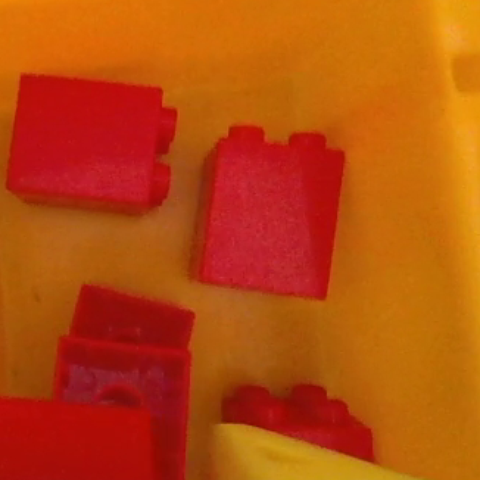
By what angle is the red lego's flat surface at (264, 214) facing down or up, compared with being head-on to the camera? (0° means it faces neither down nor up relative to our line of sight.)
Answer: 5° up
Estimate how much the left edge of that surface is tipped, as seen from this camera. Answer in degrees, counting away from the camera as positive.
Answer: -12
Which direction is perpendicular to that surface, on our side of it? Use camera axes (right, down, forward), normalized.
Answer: x=0.17, y=-0.05, z=-0.98
